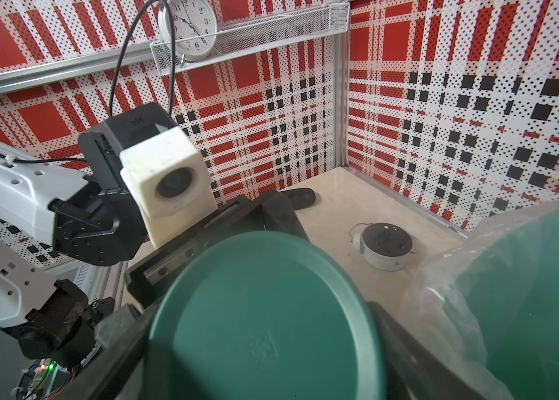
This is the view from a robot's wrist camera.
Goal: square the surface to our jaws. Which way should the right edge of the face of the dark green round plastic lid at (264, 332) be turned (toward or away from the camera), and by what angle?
0°.
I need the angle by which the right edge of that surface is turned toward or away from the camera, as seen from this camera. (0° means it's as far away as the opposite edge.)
1° away from the camera.
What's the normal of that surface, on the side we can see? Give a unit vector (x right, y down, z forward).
(0.07, -0.47, -0.88)
